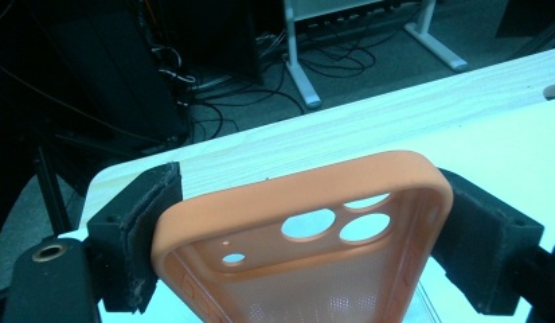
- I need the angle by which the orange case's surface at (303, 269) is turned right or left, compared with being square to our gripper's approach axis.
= right by 6°
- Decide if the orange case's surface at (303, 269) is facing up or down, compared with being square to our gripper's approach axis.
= down
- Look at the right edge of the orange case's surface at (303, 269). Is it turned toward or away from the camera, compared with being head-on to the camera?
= away
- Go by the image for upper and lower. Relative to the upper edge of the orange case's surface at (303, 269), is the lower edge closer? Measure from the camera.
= no
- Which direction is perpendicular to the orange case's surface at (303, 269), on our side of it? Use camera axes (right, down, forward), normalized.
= (0.11, 0.64, -0.76)
